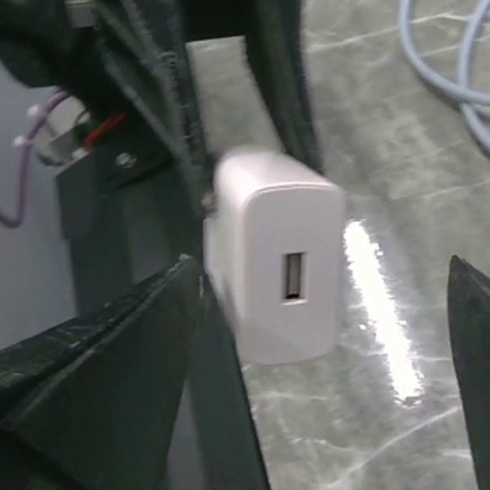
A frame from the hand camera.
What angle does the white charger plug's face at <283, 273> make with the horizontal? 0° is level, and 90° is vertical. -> 57°
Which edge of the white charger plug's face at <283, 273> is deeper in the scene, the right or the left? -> right
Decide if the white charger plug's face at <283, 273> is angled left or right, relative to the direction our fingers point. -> right
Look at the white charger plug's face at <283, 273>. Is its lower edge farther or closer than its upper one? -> farther
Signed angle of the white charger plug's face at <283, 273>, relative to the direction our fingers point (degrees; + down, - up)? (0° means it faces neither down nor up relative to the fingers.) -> -30
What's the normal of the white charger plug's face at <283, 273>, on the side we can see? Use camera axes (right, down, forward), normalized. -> x=0.15, y=0.39, z=-0.91
